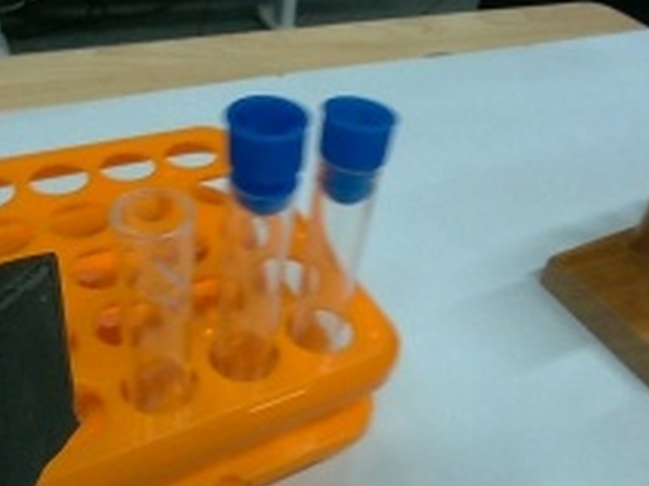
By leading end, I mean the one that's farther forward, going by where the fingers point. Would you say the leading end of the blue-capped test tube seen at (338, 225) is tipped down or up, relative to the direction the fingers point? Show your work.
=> Ends: lower (316, 350); upper (361, 98)
Axis, upper to lower (right, down, forward): [-0.13, 0.77, 0.63]
Fingers: [0.01, -0.28, 0.96]
Result: Down.
